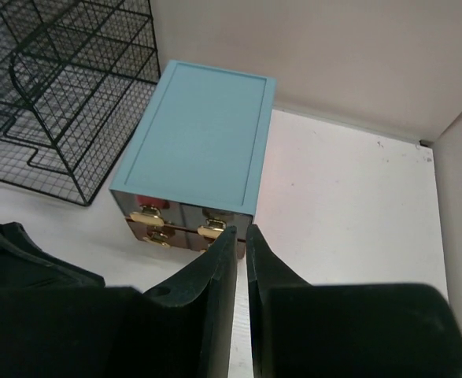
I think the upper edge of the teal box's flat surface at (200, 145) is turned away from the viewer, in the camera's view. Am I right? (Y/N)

Y

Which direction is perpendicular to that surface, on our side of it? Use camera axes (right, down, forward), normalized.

(0.03, -0.51, -0.86)

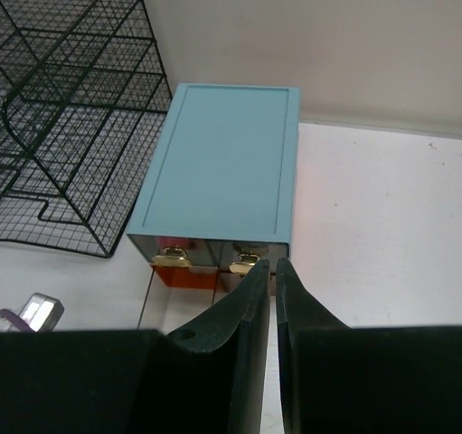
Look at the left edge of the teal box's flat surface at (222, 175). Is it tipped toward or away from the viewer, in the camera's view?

Away

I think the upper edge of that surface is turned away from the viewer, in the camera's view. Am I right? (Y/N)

Y

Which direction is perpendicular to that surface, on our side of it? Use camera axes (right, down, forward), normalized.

(-0.14, -0.52, -0.84)

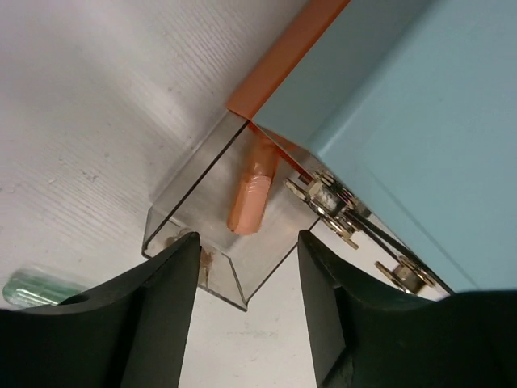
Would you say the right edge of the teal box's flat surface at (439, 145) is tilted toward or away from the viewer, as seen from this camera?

Away

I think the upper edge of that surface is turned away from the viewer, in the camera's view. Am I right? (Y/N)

N

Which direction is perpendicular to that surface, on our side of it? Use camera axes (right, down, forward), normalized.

(0.29, 0.34, -0.90)

